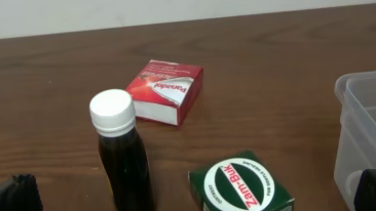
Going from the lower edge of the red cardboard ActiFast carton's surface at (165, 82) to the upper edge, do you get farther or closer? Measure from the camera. Farther.
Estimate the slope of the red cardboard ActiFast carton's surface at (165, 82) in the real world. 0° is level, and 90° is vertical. 1 deg.
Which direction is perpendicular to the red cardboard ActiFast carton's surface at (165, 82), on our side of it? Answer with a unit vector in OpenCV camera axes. x=-0.05, y=-0.78, z=-0.62
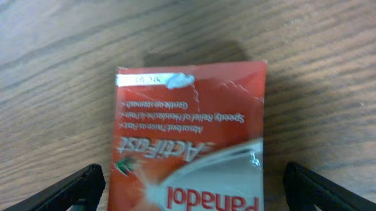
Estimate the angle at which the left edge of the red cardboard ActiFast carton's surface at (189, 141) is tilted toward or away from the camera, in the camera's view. 15 deg away from the camera.
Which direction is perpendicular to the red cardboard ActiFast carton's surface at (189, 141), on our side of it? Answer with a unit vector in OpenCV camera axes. x=-0.26, y=-0.13, z=-0.96
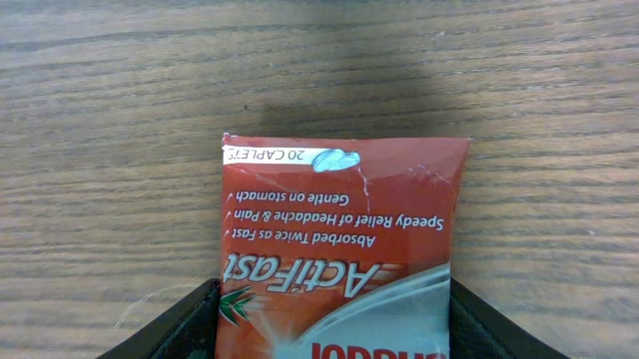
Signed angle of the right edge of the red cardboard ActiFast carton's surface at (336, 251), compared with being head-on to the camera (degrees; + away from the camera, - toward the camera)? -2
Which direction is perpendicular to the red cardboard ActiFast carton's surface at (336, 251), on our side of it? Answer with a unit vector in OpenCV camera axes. x=-0.09, y=-0.10, z=-0.99
